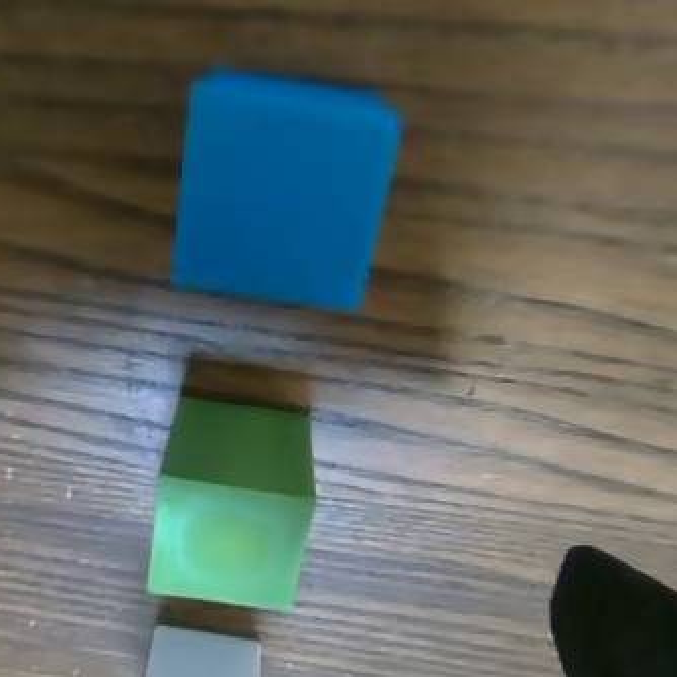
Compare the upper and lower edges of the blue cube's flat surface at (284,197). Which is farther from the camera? Lower.
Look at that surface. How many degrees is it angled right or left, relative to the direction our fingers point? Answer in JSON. {"direction": "left", "degrees": 4}
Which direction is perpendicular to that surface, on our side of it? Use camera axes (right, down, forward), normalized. [0.06, 0.37, -0.93]
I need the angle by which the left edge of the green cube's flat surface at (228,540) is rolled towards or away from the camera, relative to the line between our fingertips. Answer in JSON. {"direction": "away", "degrees": 1}
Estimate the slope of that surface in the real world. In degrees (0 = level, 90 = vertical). 2 degrees.
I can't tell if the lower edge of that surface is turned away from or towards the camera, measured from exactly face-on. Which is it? Away.
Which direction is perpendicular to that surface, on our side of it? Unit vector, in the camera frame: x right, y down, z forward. [0.10, 0.38, -0.92]
